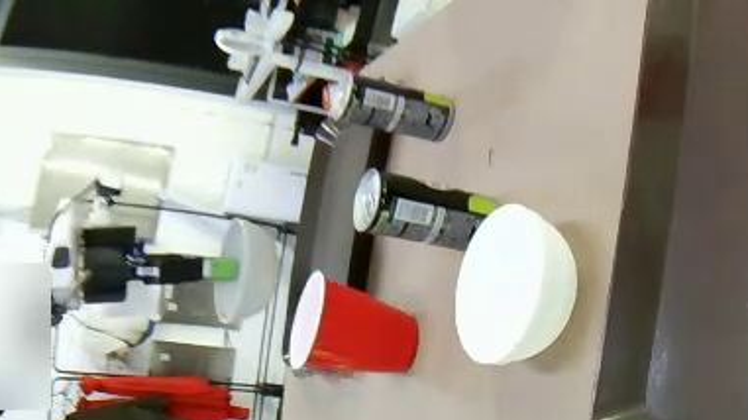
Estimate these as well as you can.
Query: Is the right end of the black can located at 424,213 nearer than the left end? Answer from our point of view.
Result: Nope.
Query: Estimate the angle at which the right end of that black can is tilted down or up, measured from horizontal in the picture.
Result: Down by 10 deg.
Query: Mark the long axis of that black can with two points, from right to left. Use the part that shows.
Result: 493,226 and 354,201
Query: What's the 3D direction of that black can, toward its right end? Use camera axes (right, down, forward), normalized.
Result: [0.95, 0.16, 0.27]
